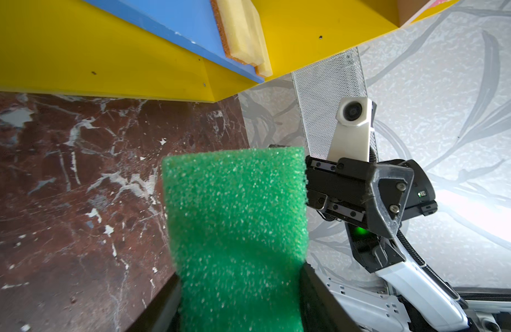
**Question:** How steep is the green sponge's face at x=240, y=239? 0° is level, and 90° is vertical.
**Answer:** 61 degrees

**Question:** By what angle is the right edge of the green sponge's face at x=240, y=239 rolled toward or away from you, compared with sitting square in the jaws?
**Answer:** away by 5 degrees

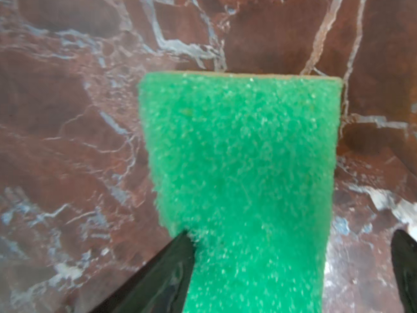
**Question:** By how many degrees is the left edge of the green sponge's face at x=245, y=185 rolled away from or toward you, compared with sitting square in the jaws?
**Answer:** away by 1 degree

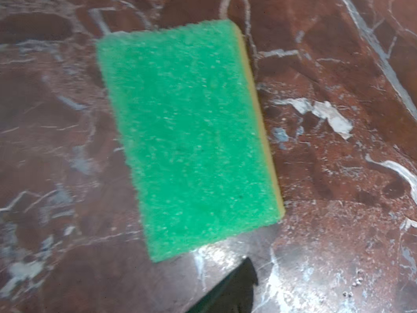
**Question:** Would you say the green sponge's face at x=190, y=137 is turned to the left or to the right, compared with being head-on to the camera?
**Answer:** left

